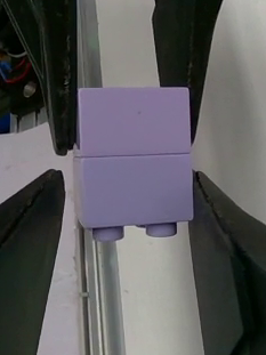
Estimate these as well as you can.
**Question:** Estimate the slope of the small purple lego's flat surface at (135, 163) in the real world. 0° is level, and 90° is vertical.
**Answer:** 49°

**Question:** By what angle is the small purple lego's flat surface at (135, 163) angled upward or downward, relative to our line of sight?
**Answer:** 1° downward

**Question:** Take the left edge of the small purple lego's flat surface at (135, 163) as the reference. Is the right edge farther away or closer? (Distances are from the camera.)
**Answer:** farther away

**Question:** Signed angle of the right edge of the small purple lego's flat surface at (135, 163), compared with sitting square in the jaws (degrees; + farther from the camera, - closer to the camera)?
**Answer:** 14

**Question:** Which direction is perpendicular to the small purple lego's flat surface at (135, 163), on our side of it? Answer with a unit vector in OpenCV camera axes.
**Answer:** [0.22, 0.05, -0.97]

